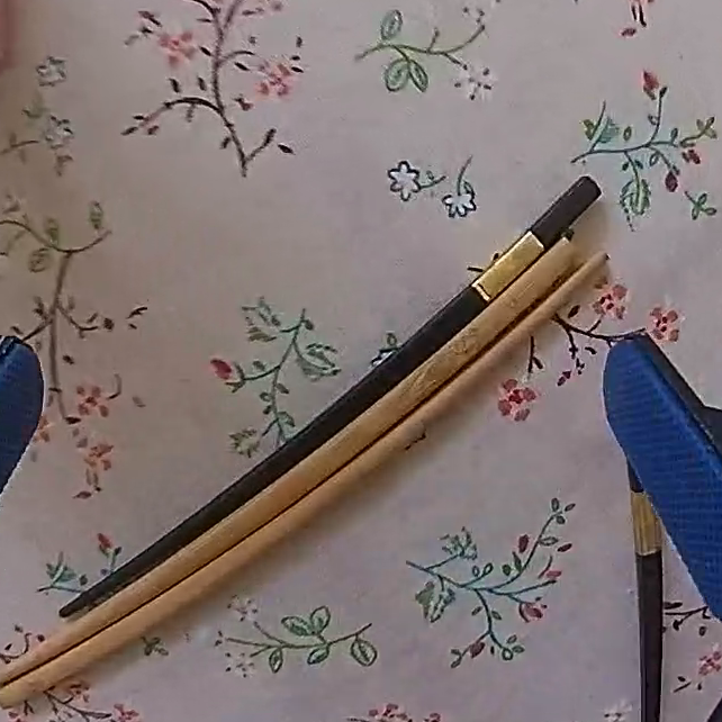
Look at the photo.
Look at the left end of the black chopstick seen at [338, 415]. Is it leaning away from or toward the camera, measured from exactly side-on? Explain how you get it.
Ends: left [62, 616]; right [595, 182]
Axis, right to left (right, down, forward): [-0.75, 0.65, 0.16]
Result: Away.

